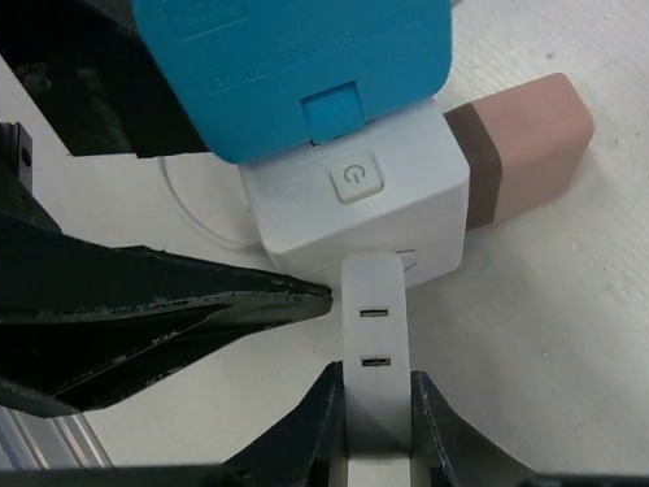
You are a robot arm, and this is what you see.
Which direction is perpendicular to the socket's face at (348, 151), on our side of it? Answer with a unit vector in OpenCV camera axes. (-0.22, -0.34, -0.91)
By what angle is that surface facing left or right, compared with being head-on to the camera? Left by 12°.
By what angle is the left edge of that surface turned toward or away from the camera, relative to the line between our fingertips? Away from the camera by 6°.
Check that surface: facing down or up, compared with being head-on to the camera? Up.
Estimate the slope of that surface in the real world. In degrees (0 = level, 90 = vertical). 20°.
